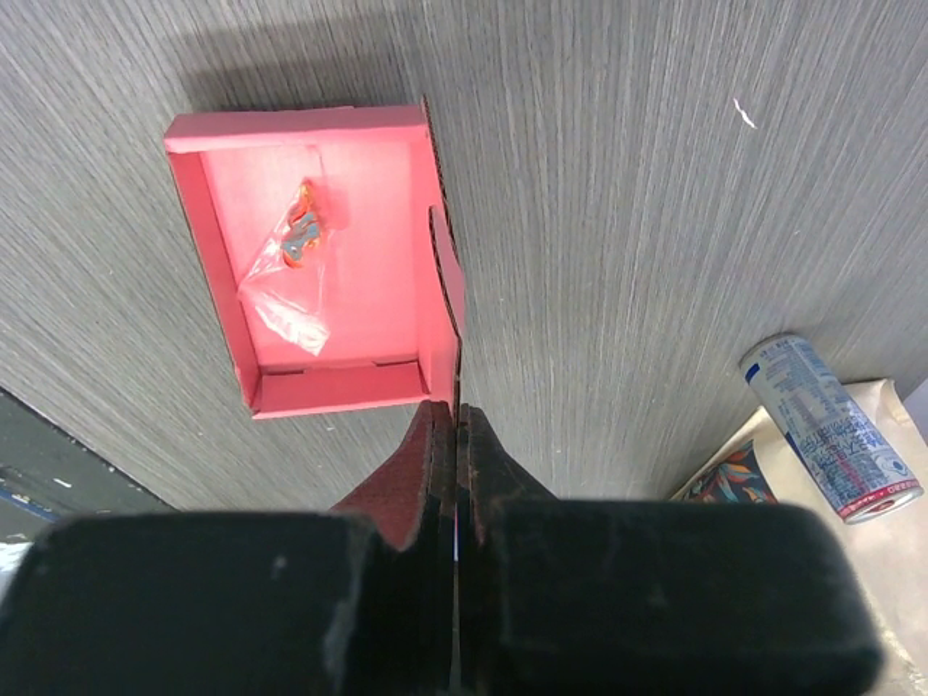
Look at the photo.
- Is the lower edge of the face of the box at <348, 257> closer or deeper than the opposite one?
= Deeper.
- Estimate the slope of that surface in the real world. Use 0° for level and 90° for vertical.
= 10°.
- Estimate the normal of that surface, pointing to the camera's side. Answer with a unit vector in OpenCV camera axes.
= (0.23, 0.64, -0.73)
